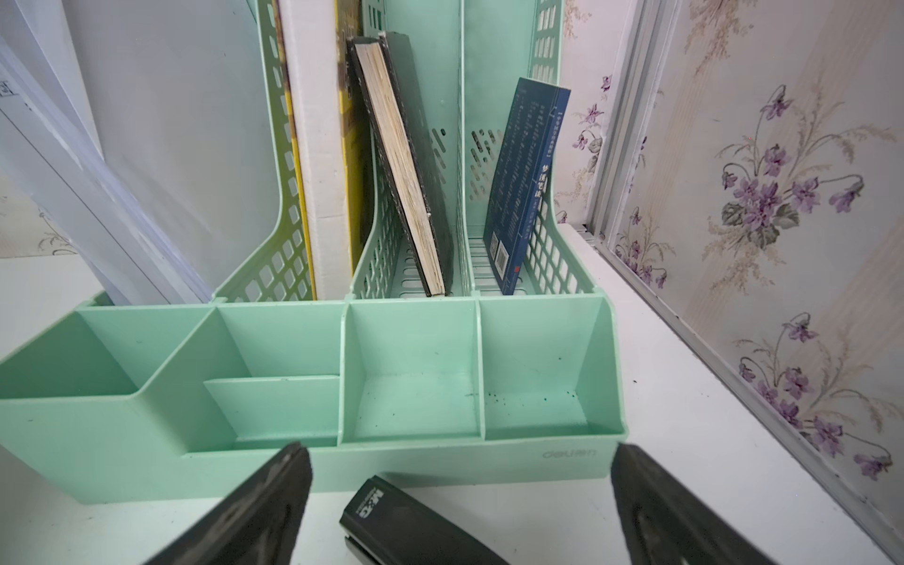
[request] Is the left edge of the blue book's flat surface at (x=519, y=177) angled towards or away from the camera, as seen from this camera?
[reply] away
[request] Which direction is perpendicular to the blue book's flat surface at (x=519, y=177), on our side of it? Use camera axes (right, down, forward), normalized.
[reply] [-0.98, -0.06, -0.18]
